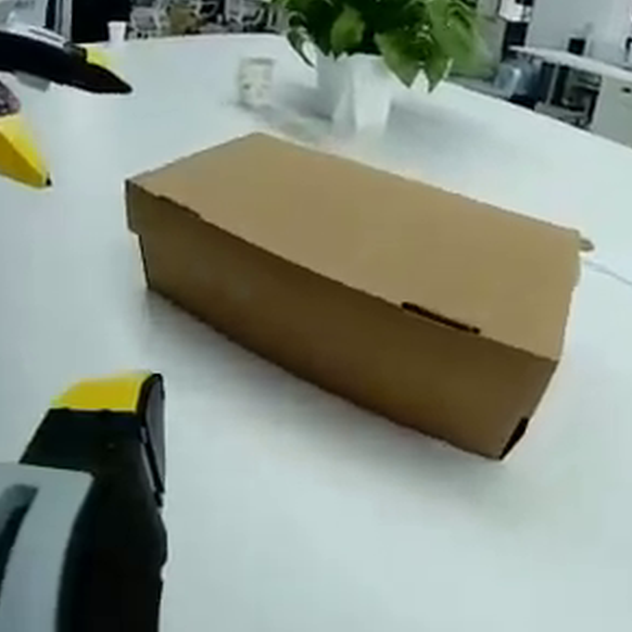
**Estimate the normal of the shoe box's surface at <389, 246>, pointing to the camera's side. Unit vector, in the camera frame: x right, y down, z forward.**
(0.06, -0.76, -0.65)

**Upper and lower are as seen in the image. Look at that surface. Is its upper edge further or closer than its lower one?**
further

